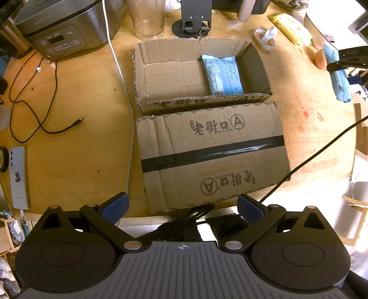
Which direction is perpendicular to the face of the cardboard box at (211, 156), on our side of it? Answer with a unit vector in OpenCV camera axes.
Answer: x=0.08, y=-0.13, z=-0.99
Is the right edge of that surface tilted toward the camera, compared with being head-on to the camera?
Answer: Nope.
